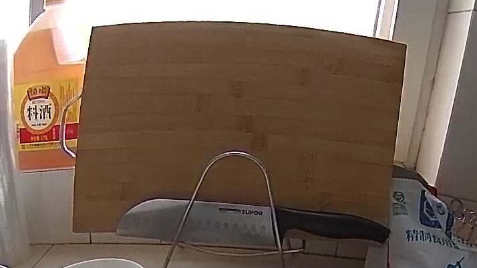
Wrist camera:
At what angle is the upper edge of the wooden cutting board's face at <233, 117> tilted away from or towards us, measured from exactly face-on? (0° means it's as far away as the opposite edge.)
away by 9 deg

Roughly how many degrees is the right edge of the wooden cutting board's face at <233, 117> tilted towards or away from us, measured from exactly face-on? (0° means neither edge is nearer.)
towards by 3 deg

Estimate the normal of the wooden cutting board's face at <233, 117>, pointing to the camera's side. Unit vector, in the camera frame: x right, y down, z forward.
(-0.03, -0.12, -0.99)

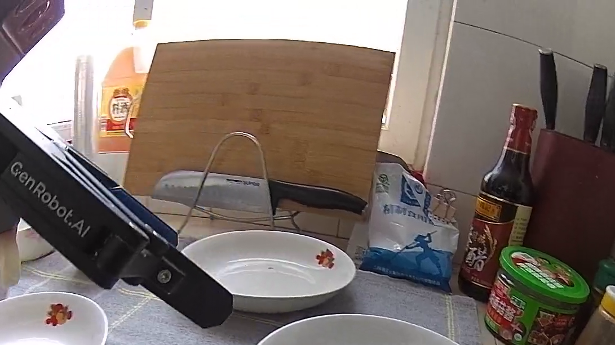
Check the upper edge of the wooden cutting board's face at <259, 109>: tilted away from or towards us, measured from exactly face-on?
away

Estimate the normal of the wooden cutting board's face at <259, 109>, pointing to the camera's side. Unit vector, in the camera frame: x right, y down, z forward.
(-0.15, -0.18, -0.97)

